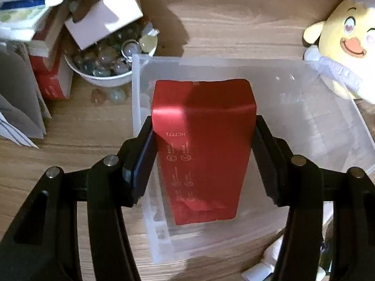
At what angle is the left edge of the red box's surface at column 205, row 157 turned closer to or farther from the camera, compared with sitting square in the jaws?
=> closer by 2°
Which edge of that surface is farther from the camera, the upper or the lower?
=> lower
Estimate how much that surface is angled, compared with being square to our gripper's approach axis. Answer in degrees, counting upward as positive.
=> -4
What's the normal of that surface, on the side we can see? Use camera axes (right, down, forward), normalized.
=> (-0.02, 0.63, -0.78)
